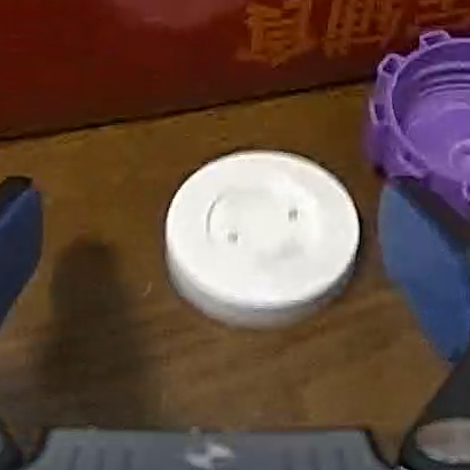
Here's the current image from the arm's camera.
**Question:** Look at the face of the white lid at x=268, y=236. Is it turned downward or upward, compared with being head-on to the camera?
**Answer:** up

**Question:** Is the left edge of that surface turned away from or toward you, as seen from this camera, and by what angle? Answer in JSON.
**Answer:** {"direction": "toward", "degrees": 4}

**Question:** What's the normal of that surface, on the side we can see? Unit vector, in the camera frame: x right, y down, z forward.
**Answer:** (0.03, -0.54, -0.84)

